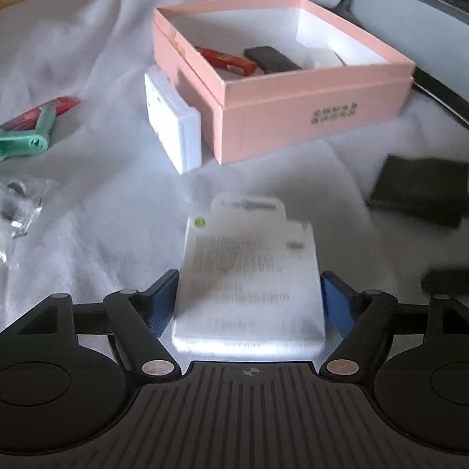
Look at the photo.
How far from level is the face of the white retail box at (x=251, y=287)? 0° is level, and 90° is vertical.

3°

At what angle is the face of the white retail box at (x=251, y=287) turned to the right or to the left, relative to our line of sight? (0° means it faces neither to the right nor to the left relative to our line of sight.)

3° right

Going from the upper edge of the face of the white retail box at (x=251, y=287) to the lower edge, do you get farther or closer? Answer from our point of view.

closer

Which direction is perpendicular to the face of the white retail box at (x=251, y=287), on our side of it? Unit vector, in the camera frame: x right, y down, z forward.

[0.01, -0.59, -0.81]

